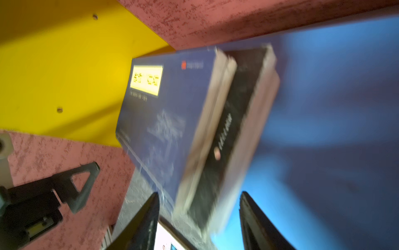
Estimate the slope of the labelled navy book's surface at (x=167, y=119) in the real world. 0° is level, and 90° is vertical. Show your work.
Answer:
Normal (right, down, forward): x=-0.68, y=-0.11, z=-0.72
Up: x=-0.66, y=-0.25, z=-0.71
Result: 8 degrees.
